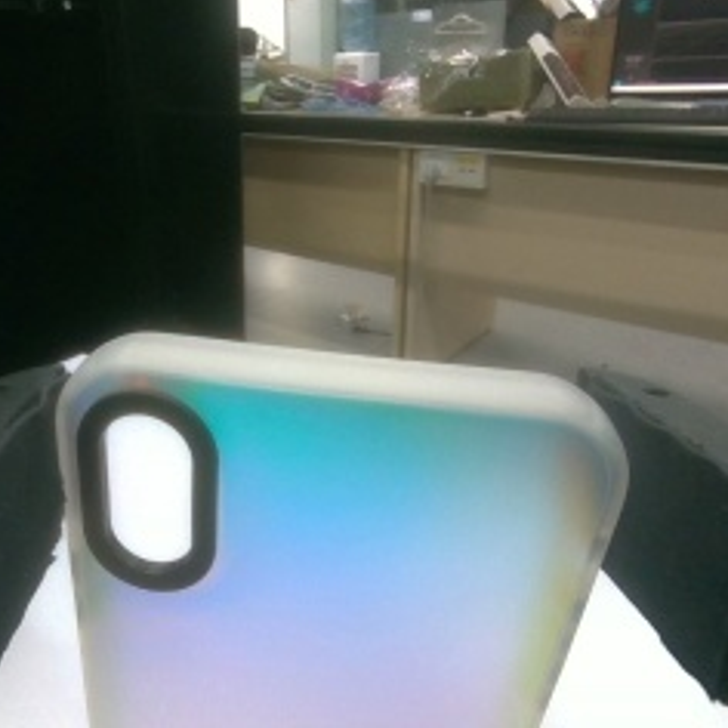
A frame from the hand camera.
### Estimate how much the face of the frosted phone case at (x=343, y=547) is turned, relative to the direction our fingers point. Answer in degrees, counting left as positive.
5

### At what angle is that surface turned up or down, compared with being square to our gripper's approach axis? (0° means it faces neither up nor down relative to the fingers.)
down by 3°

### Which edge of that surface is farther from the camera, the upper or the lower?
the lower edge

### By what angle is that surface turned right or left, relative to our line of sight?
right by 1°

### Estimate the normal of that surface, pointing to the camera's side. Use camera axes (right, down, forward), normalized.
[0.06, 0.36, -0.93]

